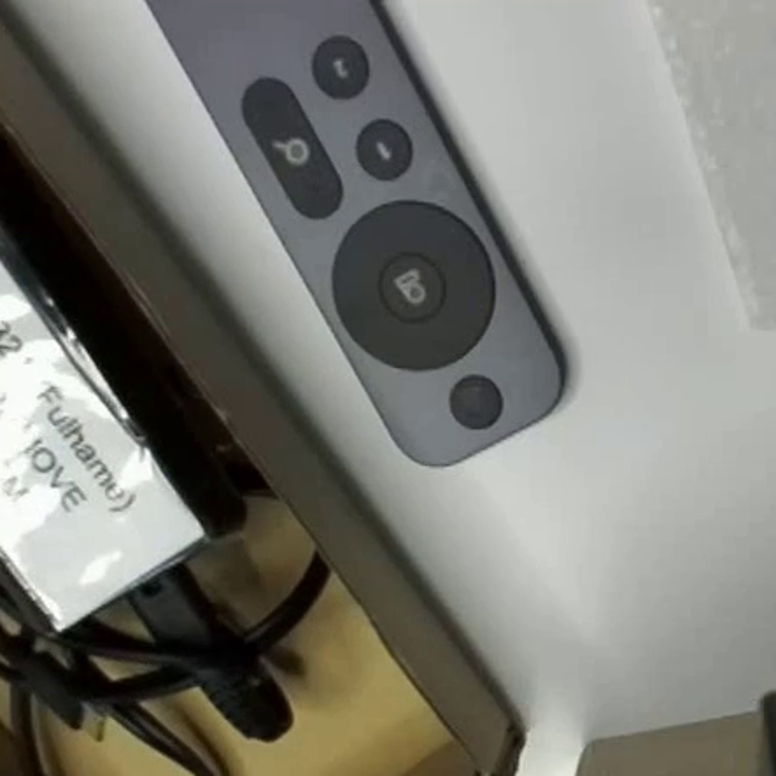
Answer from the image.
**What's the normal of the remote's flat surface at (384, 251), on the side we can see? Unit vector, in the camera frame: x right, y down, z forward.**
(-0.23, 0.11, -0.97)

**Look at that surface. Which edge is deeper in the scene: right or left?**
Left

